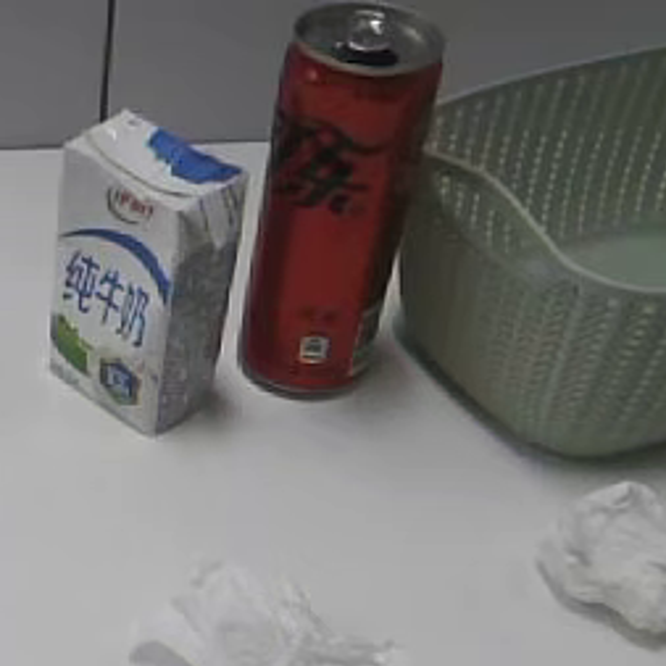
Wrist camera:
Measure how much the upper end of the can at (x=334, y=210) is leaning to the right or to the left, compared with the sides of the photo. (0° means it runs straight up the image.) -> 13 degrees right.
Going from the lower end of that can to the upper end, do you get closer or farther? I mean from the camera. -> Closer.
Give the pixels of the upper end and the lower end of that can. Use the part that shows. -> (x=379, y=6) and (x=293, y=394)
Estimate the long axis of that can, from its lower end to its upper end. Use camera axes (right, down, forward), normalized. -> x=0.17, y=-0.80, z=-0.57
